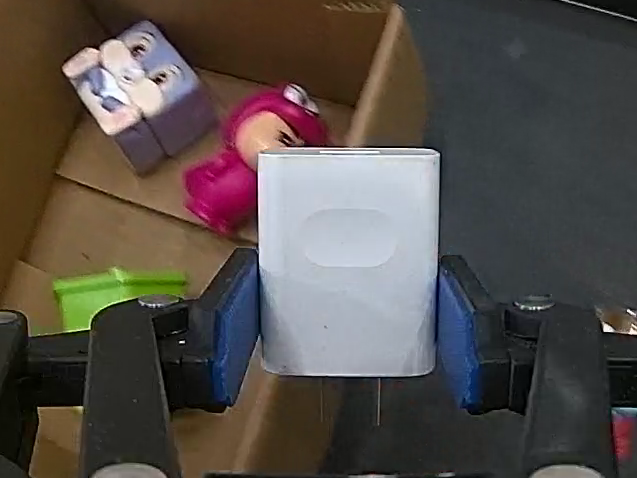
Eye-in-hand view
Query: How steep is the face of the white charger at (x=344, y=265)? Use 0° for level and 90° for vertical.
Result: 21°
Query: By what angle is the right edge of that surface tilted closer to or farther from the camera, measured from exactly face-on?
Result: closer by 2°
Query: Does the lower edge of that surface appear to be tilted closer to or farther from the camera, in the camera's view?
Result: farther
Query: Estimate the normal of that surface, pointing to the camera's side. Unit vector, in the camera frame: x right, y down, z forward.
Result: [-0.06, 0.11, -0.99]
